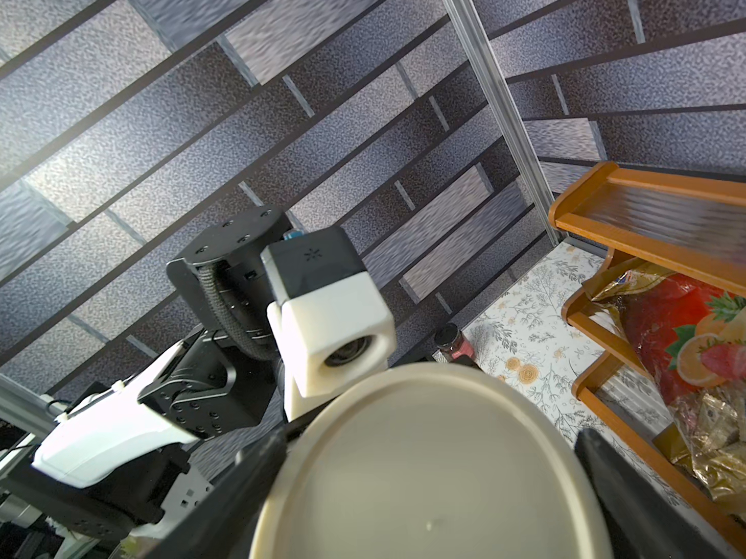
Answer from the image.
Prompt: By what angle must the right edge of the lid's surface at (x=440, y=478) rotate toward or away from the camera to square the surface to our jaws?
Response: Turn it away from the camera by 7°.

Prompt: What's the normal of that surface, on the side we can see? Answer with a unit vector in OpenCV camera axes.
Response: [-0.25, -0.53, -0.81]

